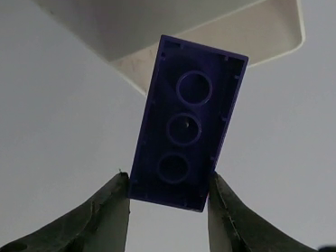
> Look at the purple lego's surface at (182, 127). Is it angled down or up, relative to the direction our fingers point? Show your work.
Normal (right, down, forward): [-0.01, 0.27, -0.96]
Fingers: [0.03, -0.75, 0.66]
Result: up
